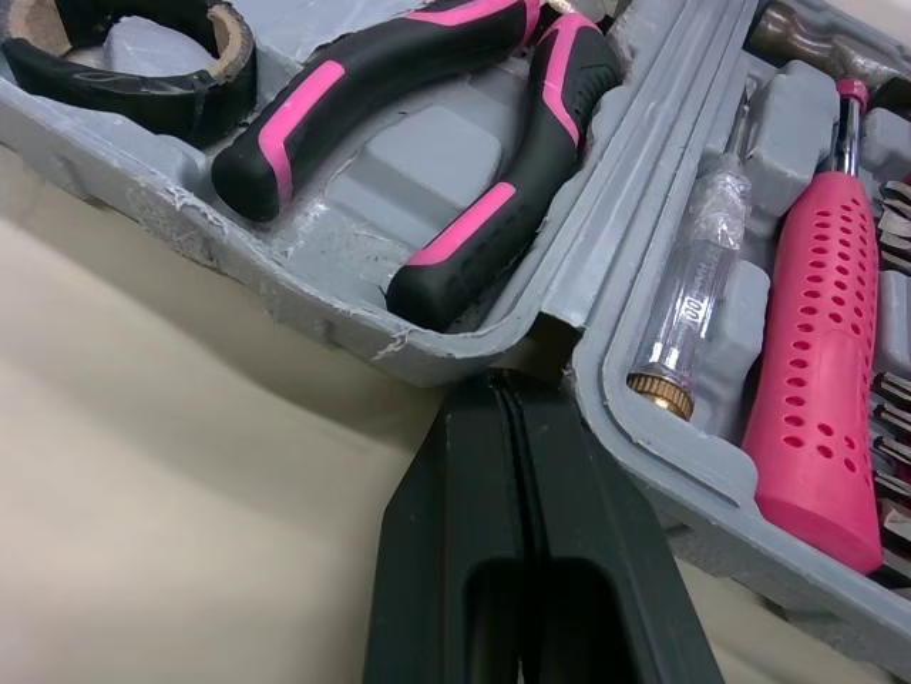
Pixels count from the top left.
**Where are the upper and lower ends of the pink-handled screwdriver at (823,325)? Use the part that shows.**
(847,79) and (800,558)

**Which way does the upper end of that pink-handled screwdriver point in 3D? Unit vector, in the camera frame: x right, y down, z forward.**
[0.44, -0.71, 0.55]

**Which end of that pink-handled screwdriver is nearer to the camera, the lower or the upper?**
The lower end

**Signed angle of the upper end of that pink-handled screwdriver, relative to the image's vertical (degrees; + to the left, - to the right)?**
-6

